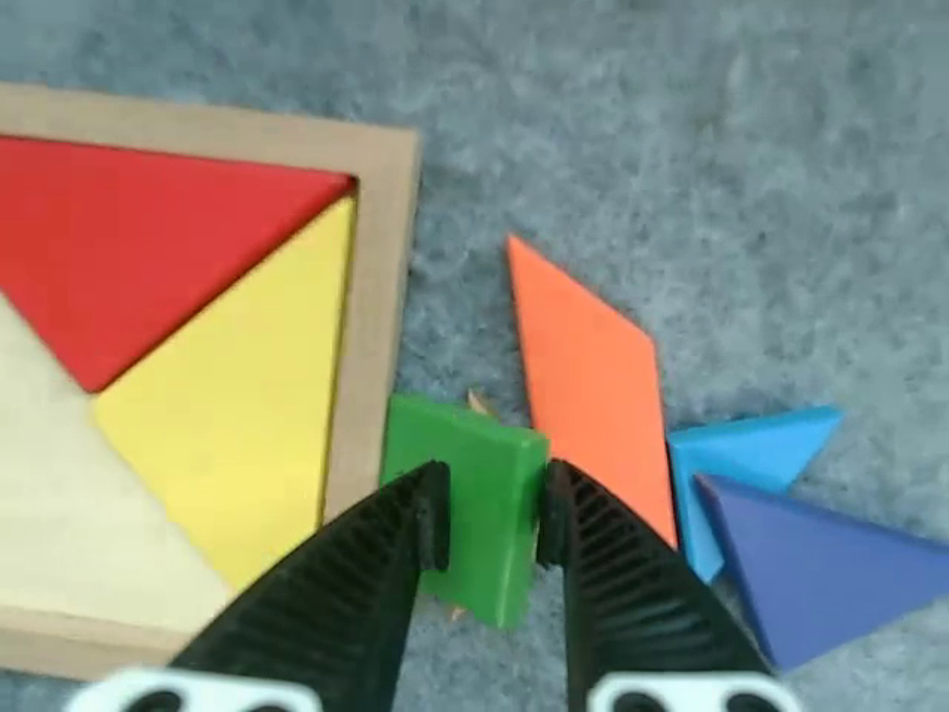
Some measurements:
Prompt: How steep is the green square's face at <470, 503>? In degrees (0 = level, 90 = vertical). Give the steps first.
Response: Normal (right, down, forward): [-0.60, 0.02, -0.80]
Up: [-0.06, 0.09, -0.99]
Result: 34°

